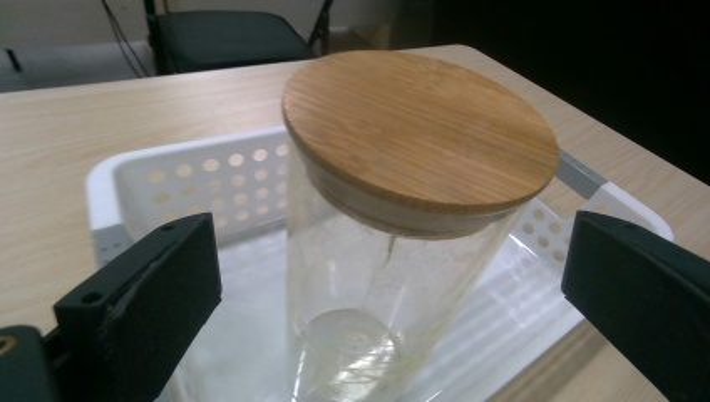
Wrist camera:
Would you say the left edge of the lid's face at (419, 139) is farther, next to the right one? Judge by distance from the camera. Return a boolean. False
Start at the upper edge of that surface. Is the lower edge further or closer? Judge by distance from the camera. Closer.
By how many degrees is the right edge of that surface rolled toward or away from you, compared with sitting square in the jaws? Away by 8°.
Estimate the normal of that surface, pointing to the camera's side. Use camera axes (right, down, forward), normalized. x=0.15, y=-0.71, z=-0.69
